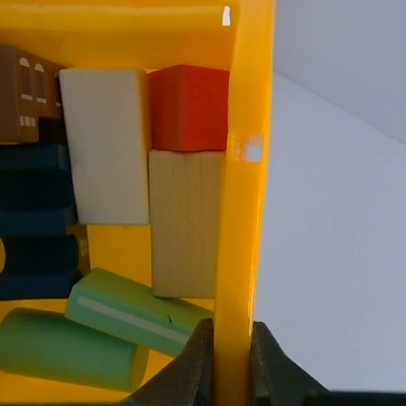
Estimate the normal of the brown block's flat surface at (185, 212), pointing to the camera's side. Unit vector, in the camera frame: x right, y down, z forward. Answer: [-0.18, 0.04, -0.98]
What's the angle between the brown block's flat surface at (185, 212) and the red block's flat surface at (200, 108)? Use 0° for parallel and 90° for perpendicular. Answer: 28 deg
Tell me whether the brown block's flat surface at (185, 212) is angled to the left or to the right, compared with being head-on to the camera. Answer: Left
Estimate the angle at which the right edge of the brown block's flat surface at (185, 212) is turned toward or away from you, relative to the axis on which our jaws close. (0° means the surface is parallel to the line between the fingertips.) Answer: 6 deg toward
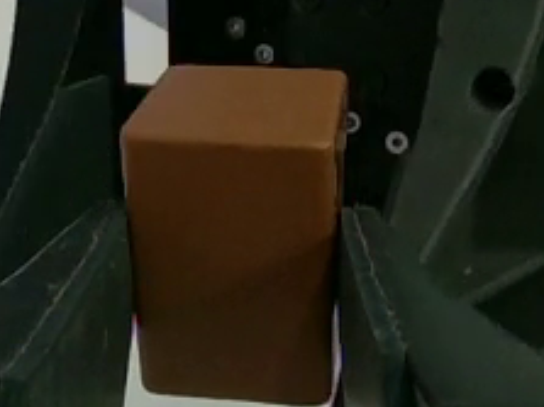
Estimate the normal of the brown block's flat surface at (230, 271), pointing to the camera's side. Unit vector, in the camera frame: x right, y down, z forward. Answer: [-0.13, 0.45, -0.88]
